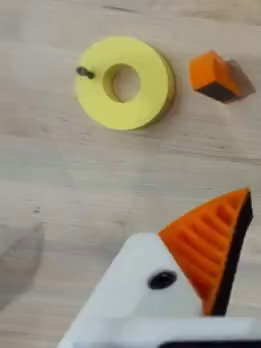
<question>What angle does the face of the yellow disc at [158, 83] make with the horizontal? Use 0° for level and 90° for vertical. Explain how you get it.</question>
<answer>Normal (right, down, forward): (-0.47, 0.09, -0.88)
Up: (-0.46, 0.08, -0.88)
Result: 1 degree</answer>
